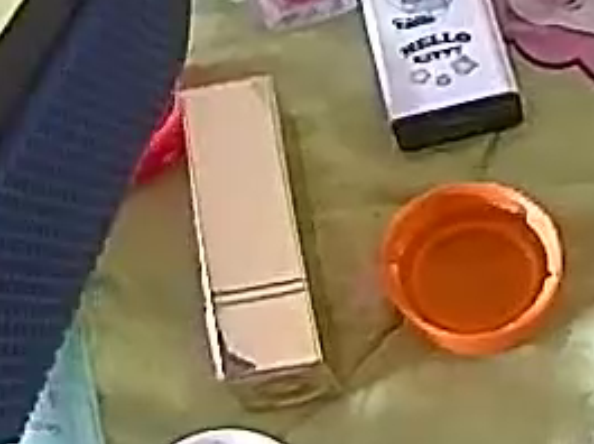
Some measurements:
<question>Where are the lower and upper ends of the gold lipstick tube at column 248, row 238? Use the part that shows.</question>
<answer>column 271, row 400 and column 229, row 75</answer>
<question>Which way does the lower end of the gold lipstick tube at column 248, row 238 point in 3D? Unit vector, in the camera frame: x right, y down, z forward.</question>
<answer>[0.11, 0.90, -0.43]</answer>
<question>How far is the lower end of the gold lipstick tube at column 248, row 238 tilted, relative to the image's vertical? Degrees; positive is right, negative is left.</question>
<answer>7</answer>
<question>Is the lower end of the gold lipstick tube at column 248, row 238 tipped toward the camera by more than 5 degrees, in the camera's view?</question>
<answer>Yes.</answer>
